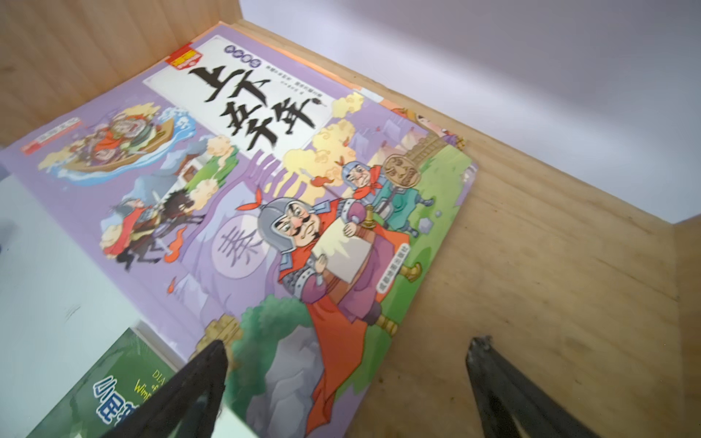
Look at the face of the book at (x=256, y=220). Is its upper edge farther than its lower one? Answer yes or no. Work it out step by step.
Normal (right, down, forward): [0.07, -0.46, -0.89]
Result: yes
